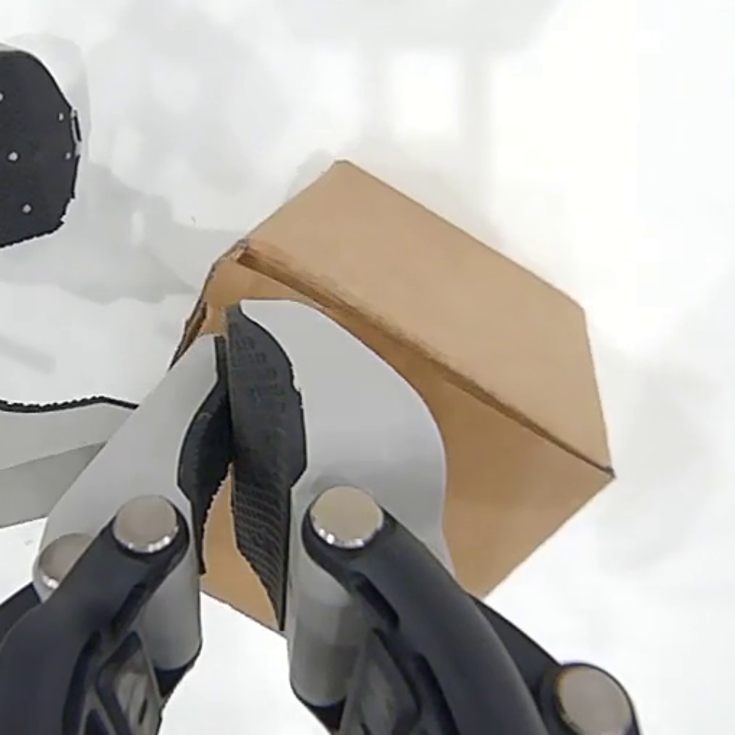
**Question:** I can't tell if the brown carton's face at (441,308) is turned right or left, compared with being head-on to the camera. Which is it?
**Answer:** Right

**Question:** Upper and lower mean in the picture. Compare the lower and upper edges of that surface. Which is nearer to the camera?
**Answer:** Lower

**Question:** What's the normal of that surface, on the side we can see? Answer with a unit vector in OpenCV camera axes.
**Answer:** x=0.50, y=-0.72, z=-0.48

